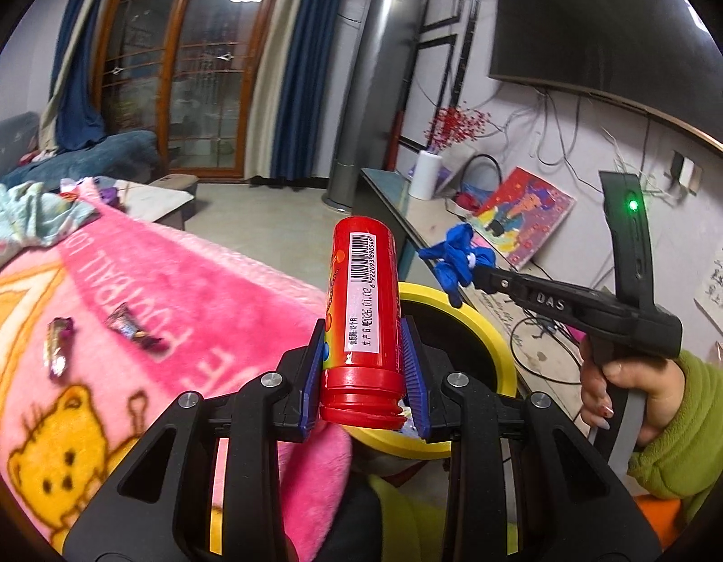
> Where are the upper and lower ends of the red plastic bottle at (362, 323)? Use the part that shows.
(364, 216) and (361, 430)
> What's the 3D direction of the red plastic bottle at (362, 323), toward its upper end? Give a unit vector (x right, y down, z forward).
x=0.01, y=-0.84, z=0.55
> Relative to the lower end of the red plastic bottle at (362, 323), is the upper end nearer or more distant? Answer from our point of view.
More distant
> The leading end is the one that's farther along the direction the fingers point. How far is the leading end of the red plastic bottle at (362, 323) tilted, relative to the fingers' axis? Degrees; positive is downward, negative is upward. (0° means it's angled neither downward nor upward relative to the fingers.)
-38
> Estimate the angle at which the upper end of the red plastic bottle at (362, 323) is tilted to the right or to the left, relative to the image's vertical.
Right by 1 deg
